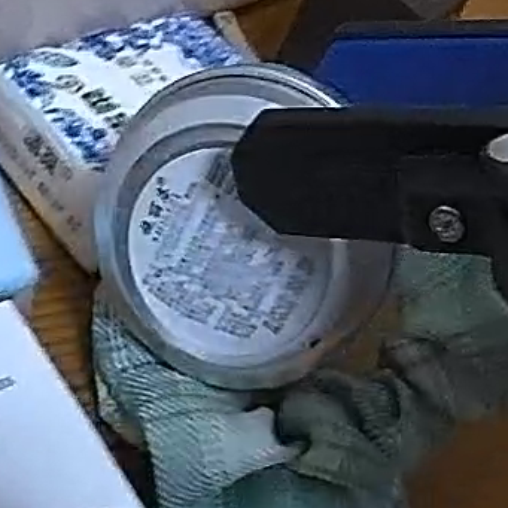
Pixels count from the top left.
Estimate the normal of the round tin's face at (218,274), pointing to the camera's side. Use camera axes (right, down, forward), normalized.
x=-0.12, y=0.11, z=-0.99

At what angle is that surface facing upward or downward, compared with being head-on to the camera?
down by 7°

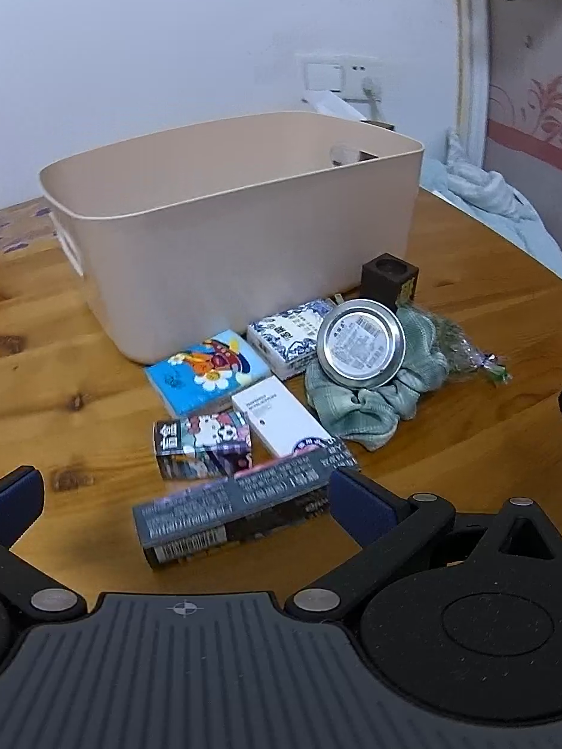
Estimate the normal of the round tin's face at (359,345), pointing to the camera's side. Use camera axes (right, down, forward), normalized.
x=-0.27, y=-0.04, z=-0.96

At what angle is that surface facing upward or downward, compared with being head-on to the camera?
up by 6°

